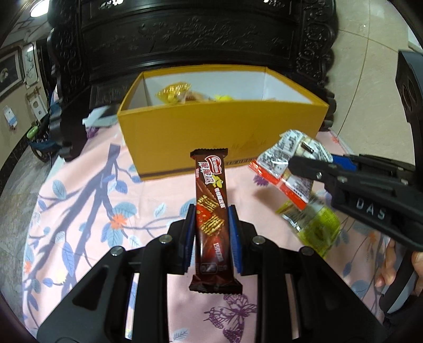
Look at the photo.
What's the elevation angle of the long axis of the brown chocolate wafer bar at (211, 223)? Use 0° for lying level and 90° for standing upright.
8 deg.

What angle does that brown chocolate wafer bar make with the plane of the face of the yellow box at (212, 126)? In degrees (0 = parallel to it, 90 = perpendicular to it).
78 deg.

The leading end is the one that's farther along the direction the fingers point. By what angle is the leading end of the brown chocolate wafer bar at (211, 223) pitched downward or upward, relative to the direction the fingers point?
Up by 38 deg.

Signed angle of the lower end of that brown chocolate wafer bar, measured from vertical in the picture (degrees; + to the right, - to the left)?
2

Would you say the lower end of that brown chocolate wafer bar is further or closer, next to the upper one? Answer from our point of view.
Closer.

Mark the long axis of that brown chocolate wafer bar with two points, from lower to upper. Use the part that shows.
(214, 296) and (208, 148)

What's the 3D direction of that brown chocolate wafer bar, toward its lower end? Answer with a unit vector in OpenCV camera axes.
(0.04, 0.82, -0.57)

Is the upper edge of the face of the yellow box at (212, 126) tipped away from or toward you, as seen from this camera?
Toward.

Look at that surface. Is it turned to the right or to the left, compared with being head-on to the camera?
Right.

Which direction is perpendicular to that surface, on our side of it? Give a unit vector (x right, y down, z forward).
(0.22, 0.74, -0.63)

